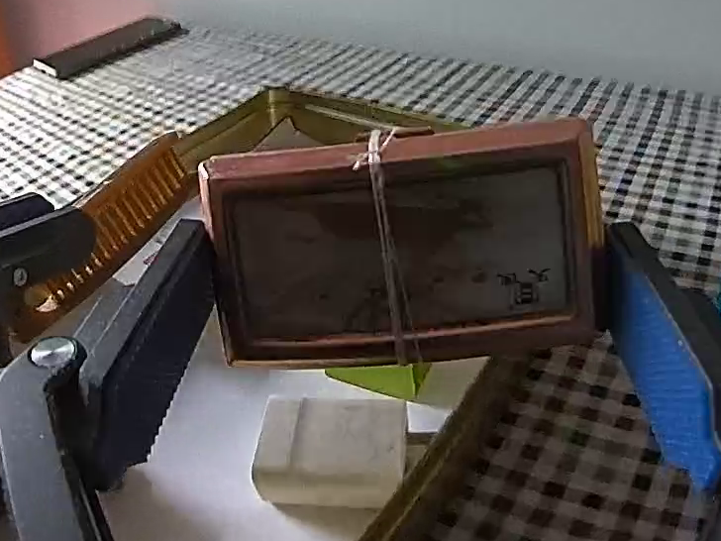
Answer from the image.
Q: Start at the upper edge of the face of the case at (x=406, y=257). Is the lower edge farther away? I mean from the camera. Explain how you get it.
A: Normal (right, down, forward): [-0.15, 0.26, -0.95]
Result: Yep
